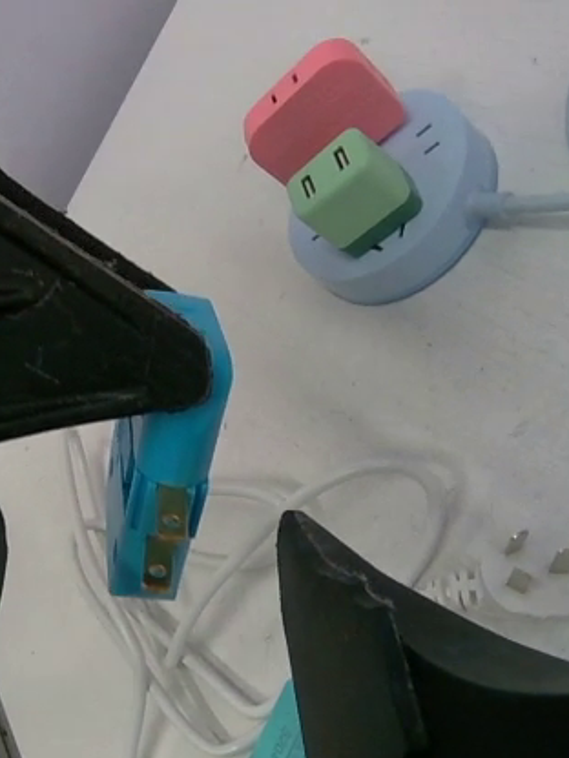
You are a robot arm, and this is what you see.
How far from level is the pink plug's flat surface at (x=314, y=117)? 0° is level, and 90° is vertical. 86 degrees
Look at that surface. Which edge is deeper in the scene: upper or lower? lower
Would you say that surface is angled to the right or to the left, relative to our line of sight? right
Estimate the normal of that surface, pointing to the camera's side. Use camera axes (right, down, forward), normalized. x=0.18, y=0.76, z=-0.63
